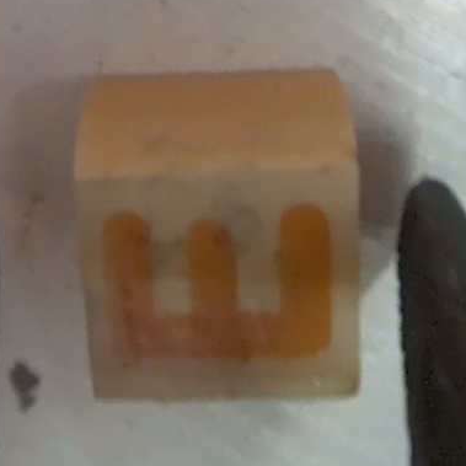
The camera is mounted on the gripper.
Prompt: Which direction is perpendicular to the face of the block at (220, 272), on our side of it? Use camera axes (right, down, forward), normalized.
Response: [0.08, 0.61, -0.79]

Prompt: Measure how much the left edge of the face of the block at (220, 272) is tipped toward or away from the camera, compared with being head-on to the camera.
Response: Toward the camera by 5 deg.

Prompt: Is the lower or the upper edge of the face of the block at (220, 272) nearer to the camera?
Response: The upper edge.

